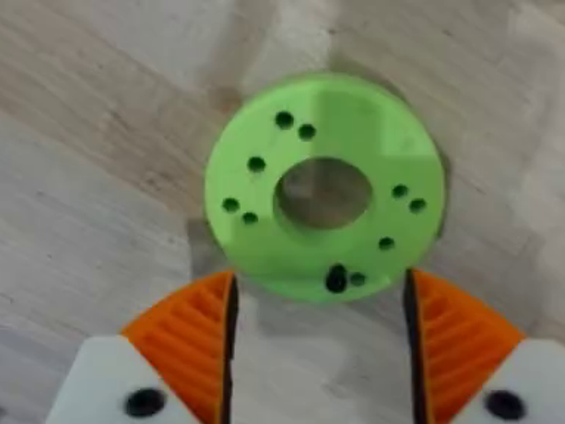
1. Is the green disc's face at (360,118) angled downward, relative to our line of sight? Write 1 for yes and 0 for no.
1
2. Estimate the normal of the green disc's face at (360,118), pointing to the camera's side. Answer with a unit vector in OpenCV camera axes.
x=-0.09, y=0.41, z=-0.91
